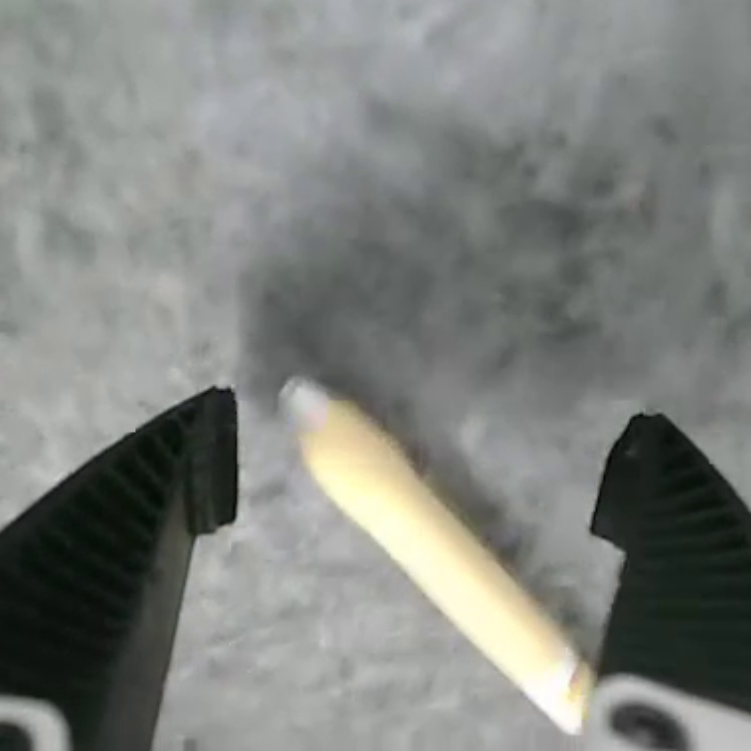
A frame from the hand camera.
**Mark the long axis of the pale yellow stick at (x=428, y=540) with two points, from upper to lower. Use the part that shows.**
(x=284, y=386) and (x=595, y=718)

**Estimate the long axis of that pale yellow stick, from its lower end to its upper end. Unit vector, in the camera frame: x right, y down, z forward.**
(-0.58, -0.66, -0.49)

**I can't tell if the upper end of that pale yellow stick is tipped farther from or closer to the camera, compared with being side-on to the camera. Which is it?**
closer to the camera

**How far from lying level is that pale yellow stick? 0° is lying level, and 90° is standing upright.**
2°

